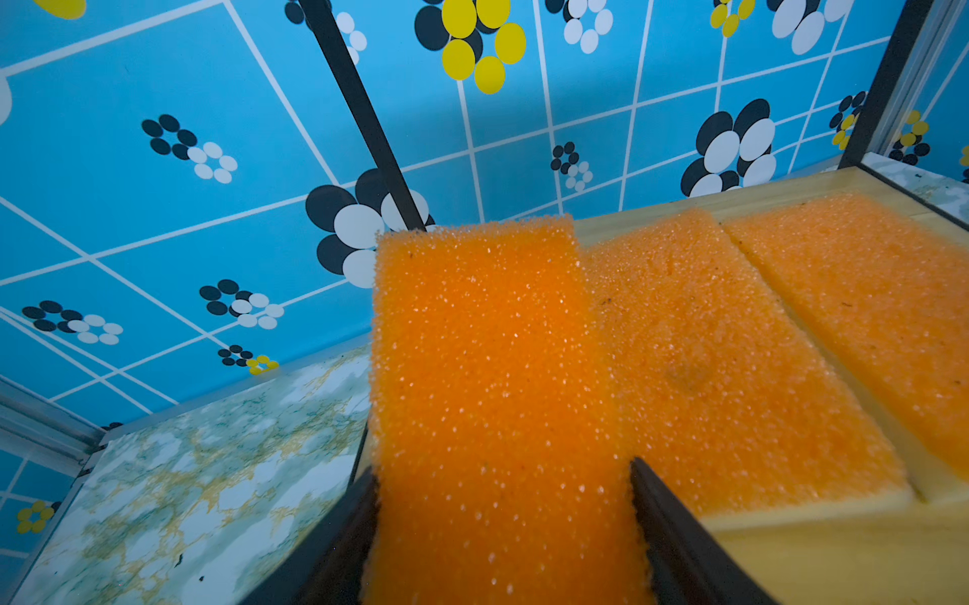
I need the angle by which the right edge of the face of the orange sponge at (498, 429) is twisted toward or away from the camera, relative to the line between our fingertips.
1° away from the camera.

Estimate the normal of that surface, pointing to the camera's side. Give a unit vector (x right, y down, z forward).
[-0.03, -0.43, -0.90]

